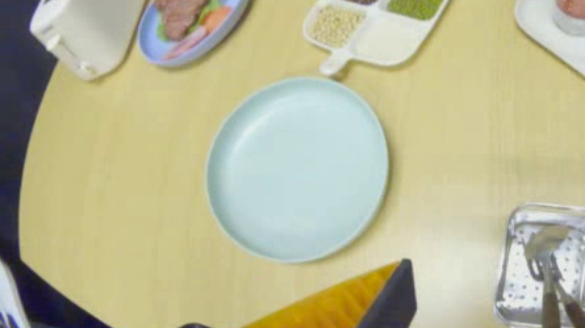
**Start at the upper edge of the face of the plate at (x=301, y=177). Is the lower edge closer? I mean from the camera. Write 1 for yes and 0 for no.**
1

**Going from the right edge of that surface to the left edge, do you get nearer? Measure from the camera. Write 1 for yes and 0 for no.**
0

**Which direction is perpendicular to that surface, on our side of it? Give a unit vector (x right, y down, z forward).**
[-0.42, -0.32, -0.85]

